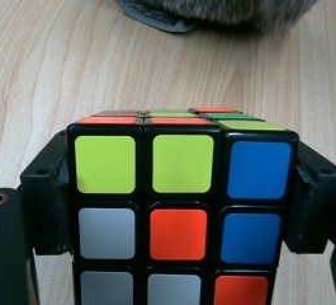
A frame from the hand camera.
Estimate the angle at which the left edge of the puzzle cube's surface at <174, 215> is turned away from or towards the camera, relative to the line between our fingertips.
0°.
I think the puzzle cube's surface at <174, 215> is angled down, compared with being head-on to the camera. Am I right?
Yes.
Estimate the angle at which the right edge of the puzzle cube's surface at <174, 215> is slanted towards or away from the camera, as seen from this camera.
5° away from the camera.
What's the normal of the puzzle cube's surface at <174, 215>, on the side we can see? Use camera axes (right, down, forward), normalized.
[0.06, 0.19, -0.98]
